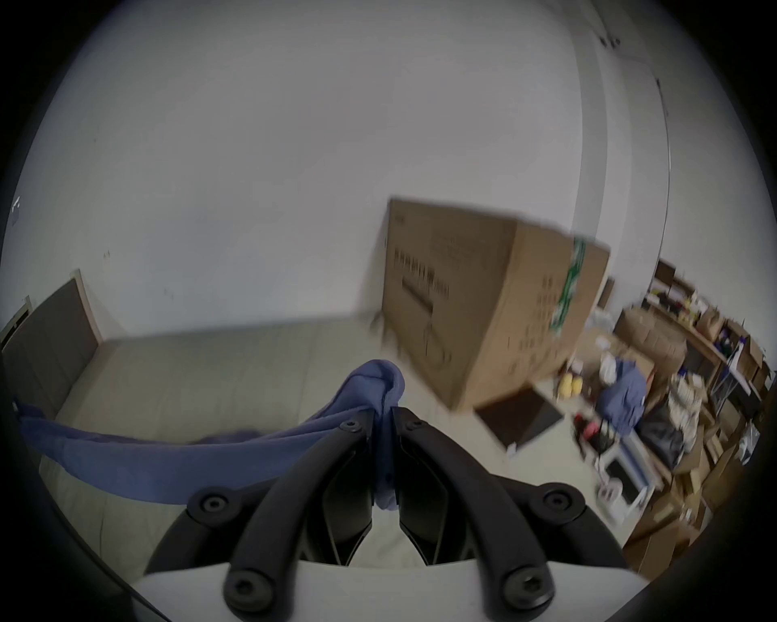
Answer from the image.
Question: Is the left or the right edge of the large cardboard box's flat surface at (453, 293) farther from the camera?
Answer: Left.

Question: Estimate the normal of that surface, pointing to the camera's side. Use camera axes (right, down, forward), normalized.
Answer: x=-0.94, y=0.08, z=-0.35

